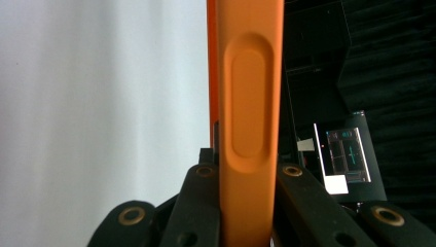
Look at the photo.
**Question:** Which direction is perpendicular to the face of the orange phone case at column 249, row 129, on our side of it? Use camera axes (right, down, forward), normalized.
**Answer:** [0.03, 0.28, -0.96]

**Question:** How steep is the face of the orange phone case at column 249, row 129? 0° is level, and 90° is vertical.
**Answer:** 72 degrees

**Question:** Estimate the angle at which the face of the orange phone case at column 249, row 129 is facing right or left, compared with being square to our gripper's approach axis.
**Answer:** Right by 1 degree

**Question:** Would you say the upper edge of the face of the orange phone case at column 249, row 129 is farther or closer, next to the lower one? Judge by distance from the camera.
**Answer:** Closer

